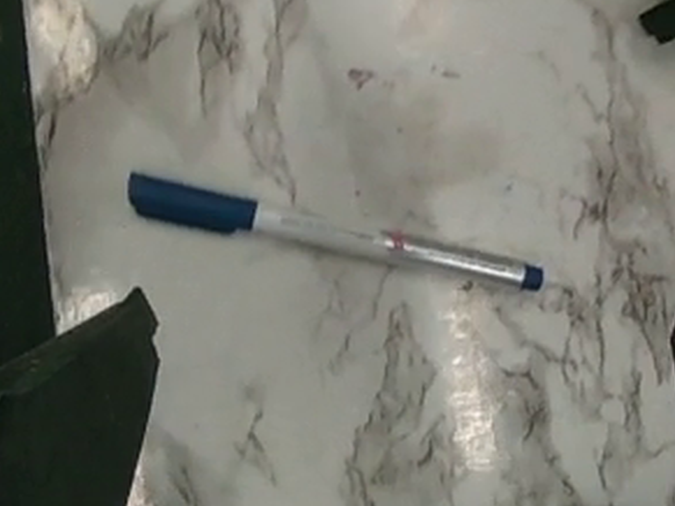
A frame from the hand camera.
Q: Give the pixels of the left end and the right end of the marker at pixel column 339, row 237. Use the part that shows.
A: column 125, row 193 and column 543, row 278
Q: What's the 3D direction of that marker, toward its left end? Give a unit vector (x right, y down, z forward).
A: x=-0.98, y=-0.20, z=-0.06
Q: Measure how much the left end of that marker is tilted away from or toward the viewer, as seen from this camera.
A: 3 degrees toward the viewer
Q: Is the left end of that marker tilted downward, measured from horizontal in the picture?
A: No
